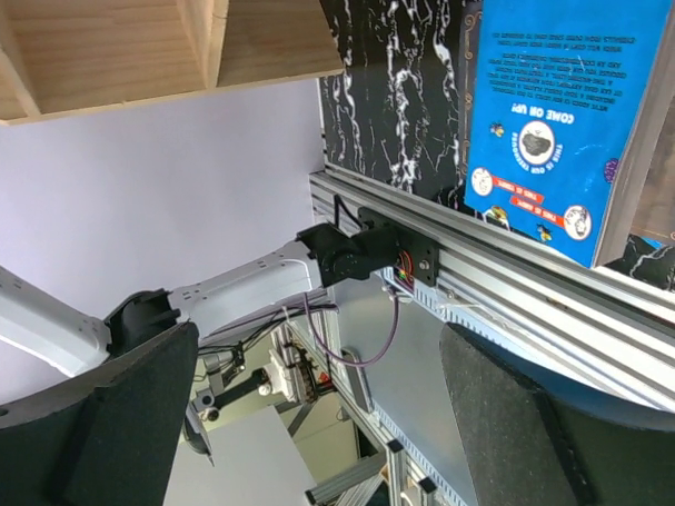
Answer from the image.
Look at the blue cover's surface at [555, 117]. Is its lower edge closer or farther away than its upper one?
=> Farther away
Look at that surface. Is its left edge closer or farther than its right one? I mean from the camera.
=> Farther
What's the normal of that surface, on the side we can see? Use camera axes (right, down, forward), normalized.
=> x=-0.90, y=0.27, z=-0.35
